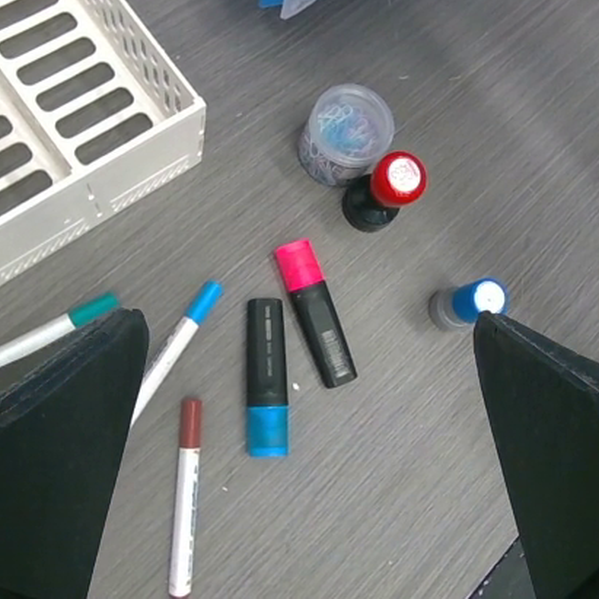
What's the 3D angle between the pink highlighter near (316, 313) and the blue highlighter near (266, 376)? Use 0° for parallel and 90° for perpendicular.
20 deg

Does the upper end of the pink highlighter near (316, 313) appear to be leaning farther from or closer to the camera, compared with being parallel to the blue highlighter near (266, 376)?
closer

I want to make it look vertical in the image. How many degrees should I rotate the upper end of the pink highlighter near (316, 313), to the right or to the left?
turn it right by 19 deg

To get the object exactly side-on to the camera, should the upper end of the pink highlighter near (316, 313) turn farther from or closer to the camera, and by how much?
turn it farther from the camera by 1 deg

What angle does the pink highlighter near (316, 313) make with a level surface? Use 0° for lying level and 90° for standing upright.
3 deg

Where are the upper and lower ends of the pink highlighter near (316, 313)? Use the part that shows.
(292, 242) and (341, 385)

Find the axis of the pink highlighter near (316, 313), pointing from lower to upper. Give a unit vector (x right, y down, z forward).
[-0.33, -0.95, 0.01]

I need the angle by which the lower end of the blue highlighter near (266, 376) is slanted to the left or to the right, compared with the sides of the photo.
right by 1 deg

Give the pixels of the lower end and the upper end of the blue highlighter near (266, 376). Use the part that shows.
(268, 457) and (264, 299)

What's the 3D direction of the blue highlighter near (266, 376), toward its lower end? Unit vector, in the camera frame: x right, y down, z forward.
[0.04, 0.98, -0.20]

